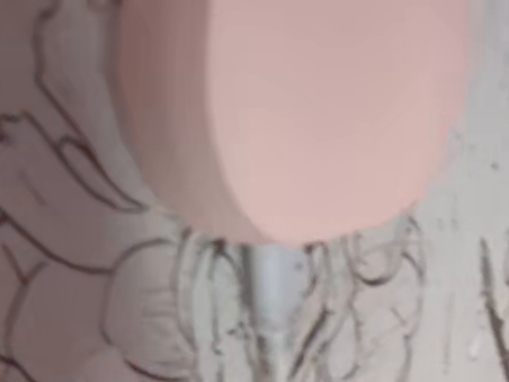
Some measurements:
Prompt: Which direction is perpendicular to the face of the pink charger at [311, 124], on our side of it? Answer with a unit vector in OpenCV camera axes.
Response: (0.69, 0.04, -0.72)

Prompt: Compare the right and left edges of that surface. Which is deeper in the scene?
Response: the right edge

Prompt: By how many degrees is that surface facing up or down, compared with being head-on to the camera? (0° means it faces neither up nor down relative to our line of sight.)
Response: 1° down

